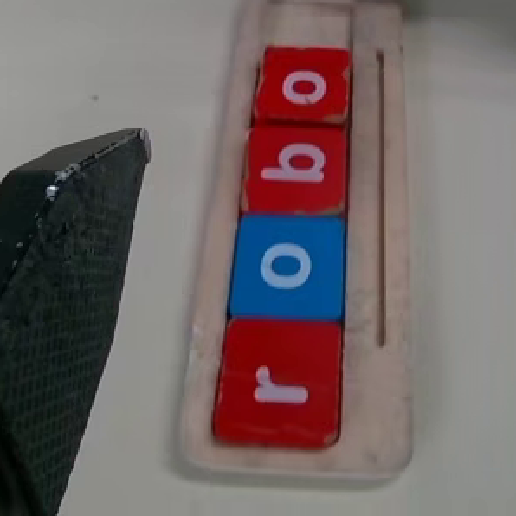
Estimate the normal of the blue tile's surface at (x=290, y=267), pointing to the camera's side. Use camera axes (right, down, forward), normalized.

(-0.05, -0.39, -0.92)

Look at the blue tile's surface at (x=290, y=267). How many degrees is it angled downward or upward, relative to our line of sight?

22 degrees upward.

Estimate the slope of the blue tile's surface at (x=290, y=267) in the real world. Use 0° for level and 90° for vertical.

1 degree.

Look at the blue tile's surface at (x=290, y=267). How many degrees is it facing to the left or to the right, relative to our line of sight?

0 degrees.

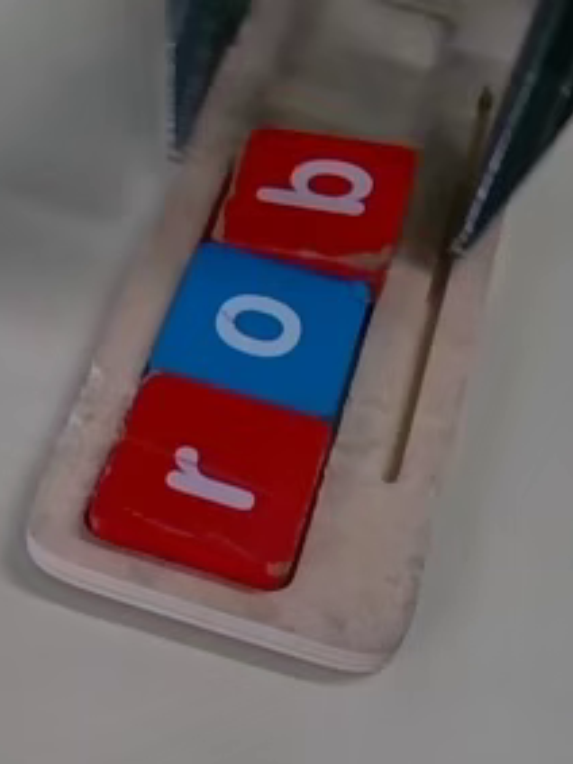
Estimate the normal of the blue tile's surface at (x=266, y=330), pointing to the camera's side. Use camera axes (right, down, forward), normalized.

(0.22, -0.65, -0.73)

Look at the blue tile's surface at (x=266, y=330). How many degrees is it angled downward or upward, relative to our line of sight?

44 degrees upward.

